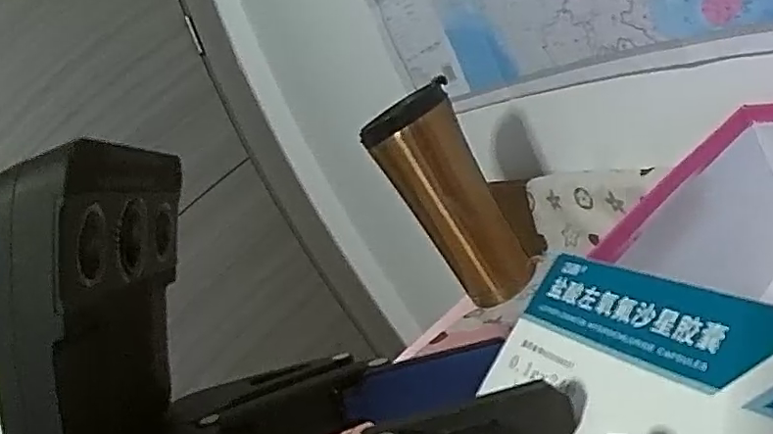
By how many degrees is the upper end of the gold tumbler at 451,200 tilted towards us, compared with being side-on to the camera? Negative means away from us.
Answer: 17
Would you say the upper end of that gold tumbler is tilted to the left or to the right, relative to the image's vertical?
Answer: to the left
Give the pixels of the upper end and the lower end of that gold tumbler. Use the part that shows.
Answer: 399,100 and 509,298
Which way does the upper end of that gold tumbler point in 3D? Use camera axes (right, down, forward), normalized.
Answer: (-0.53, -0.81, -0.24)
